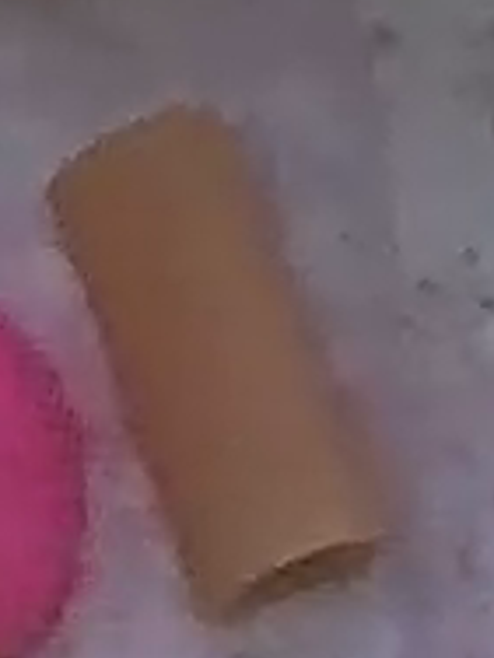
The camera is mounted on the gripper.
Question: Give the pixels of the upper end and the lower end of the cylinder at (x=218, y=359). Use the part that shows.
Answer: (x=135, y=118) and (x=305, y=598)

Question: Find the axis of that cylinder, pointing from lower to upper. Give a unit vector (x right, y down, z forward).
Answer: [-0.31, -0.90, 0.30]

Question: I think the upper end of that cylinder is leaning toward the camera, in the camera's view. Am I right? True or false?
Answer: False.

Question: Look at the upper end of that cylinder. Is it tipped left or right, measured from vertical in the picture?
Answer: Left.

